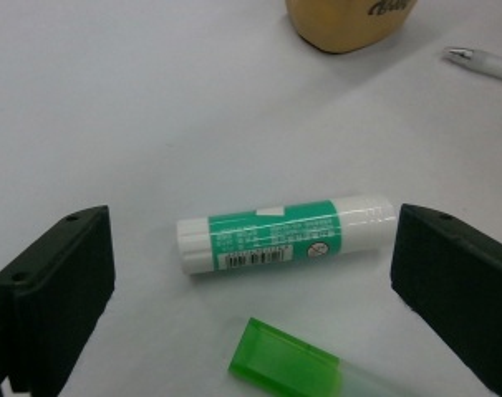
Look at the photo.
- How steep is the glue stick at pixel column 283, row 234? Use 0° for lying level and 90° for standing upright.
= 1 degree
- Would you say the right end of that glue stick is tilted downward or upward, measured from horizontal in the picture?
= up
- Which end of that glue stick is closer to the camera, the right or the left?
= left
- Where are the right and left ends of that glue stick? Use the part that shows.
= column 396, row 215 and column 179, row 252
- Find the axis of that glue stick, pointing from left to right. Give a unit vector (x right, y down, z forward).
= x=0.98, y=-0.16, z=0.11
